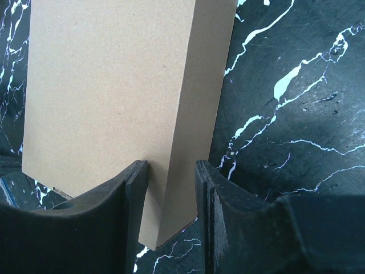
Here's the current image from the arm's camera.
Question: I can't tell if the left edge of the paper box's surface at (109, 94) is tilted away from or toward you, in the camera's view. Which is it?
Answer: away

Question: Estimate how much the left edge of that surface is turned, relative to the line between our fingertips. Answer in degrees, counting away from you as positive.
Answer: 32

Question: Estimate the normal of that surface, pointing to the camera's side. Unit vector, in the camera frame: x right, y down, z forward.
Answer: x=-0.50, y=0.05, z=-0.86

